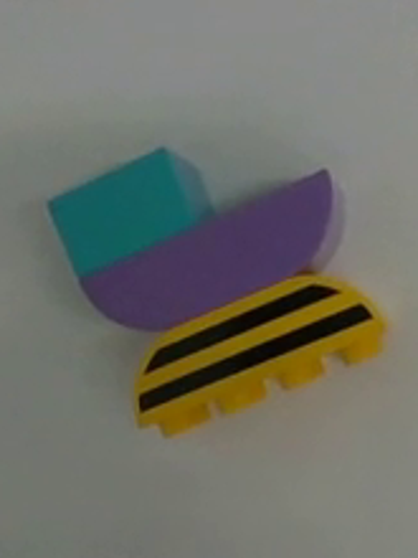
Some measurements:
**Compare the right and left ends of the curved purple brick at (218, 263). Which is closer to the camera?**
the right end

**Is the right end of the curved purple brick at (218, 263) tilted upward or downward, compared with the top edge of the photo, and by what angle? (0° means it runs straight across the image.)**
upward by 24°

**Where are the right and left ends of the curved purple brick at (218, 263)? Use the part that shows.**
(342, 208) and (96, 316)

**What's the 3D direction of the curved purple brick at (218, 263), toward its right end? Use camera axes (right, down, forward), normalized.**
(0.90, -0.38, -0.19)

